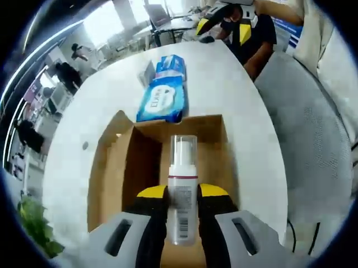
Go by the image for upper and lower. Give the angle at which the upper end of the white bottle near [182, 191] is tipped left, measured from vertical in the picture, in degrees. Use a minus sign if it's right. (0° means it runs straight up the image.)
-1
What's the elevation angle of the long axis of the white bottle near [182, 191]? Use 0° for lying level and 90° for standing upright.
5°
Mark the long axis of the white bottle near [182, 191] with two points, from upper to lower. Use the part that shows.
[183, 135] and [182, 245]
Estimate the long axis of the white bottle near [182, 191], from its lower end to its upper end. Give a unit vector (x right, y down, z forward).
x=0.03, y=-0.92, z=0.40
